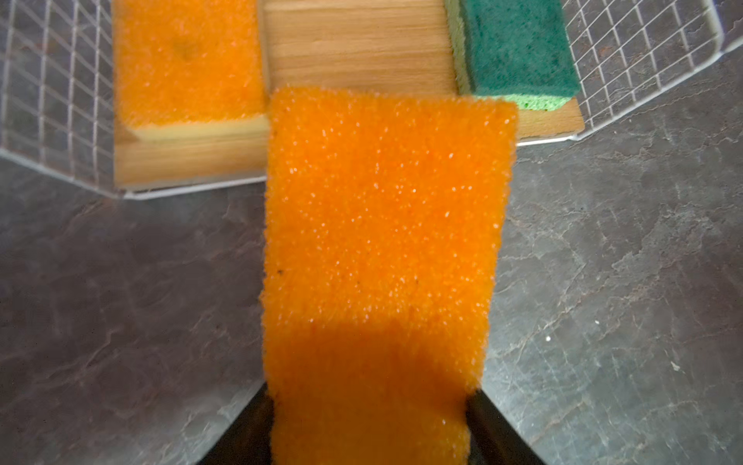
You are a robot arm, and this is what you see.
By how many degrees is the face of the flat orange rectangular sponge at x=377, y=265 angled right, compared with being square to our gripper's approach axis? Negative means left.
-1
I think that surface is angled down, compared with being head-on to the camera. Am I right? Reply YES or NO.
YES
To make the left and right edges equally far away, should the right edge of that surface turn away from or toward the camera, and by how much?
turn it toward the camera by 2°
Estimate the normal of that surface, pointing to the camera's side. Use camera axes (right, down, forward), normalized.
[0.01, 0.07, -1.00]
